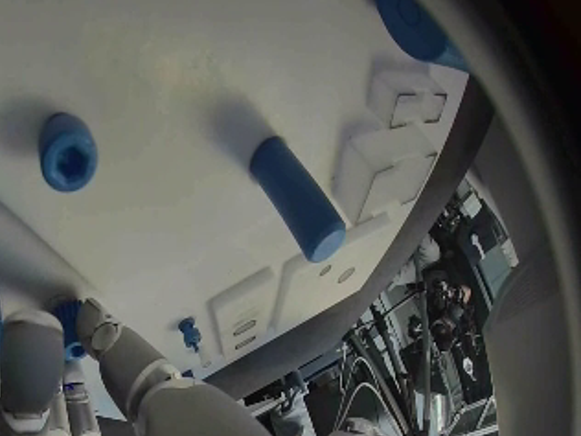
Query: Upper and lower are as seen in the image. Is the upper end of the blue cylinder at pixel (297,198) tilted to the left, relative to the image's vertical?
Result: Yes.
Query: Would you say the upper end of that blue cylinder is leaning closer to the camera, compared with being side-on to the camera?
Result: No.
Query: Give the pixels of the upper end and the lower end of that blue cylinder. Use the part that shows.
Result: (257,149) and (333,253)
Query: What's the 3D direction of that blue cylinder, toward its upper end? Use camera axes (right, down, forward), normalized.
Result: x=-0.58, y=-0.69, z=0.43
